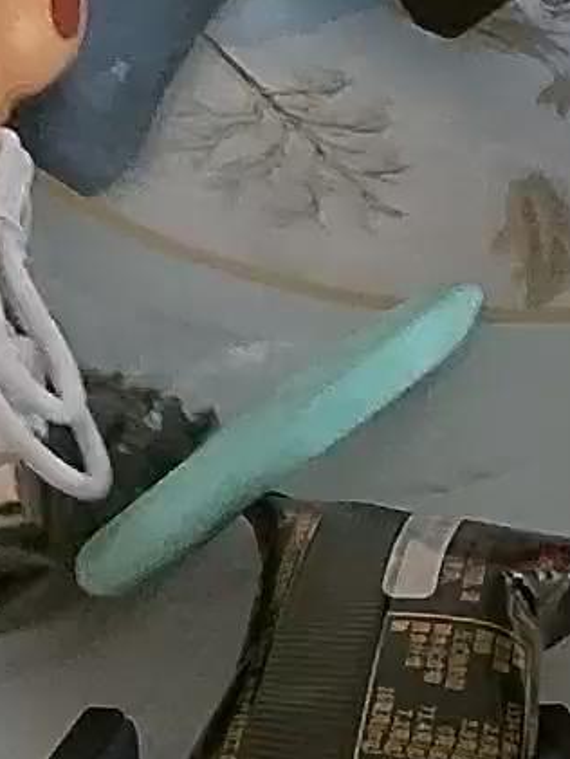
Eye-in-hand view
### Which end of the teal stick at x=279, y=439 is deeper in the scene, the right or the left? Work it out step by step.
Ends: right x=482, y=292; left x=77, y=586
Axis, left to right (right, down, forward): (0.72, -0.51, 0.47)
Result: the right end

